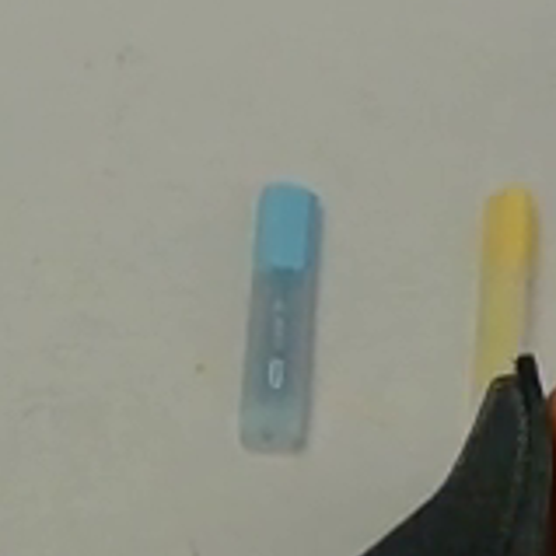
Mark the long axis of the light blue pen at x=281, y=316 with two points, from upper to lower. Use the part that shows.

x=291, y=183 and x=271, y=450

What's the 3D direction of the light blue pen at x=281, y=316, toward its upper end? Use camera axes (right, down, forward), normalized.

(0.07, -0.89, 0.46)

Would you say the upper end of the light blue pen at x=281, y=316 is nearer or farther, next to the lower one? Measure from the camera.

farther

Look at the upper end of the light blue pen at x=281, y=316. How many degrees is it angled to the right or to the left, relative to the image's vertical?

right by 4°

